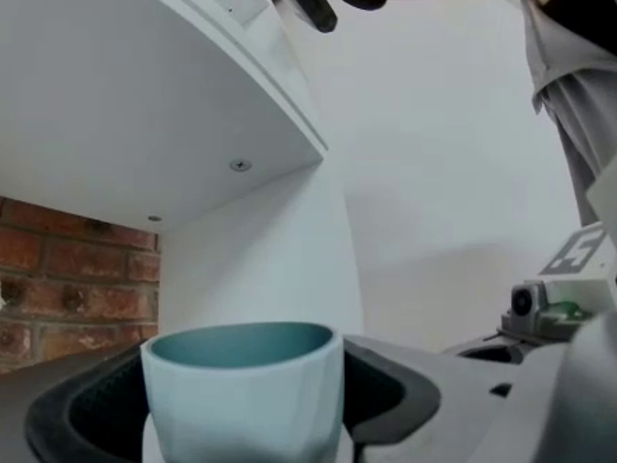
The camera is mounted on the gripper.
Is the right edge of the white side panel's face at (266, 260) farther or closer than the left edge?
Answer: closer
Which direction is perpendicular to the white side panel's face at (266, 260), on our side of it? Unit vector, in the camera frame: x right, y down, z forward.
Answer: (-0.40, -0.18, -0.90)
